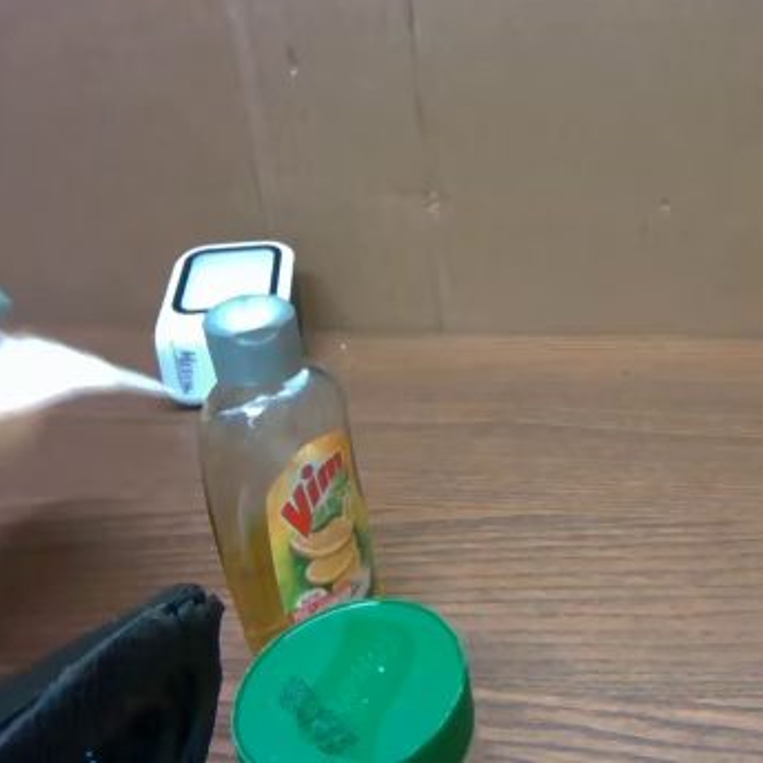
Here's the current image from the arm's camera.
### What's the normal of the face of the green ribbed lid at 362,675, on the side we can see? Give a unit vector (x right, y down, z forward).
x=-0.13, y=-0.88, z=-0.47

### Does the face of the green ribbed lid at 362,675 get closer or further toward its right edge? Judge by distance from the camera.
closer

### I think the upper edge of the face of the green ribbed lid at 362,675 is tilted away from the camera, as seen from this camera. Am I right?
yes

